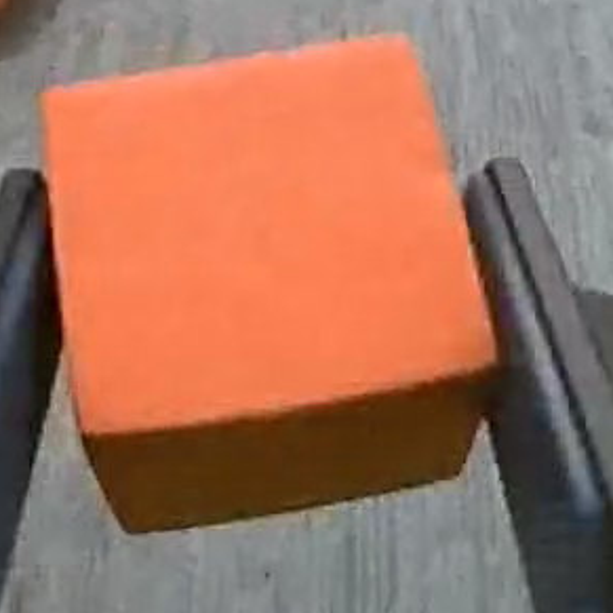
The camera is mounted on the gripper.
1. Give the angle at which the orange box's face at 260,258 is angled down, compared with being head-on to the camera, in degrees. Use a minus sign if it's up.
-26
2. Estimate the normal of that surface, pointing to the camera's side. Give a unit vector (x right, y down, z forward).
(0.00, -0.40, -0.92)
